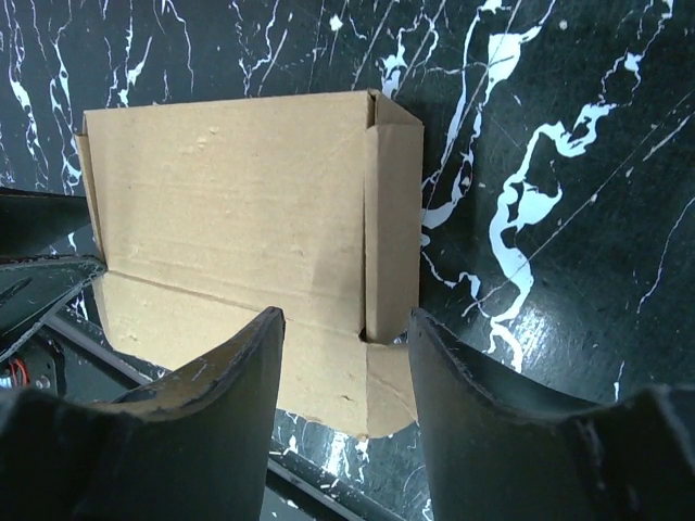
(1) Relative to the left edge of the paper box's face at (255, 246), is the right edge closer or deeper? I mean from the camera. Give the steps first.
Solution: Normal (right, down, forward): x=-0.48, y=0.19, z=-0.86
Result: Closer.
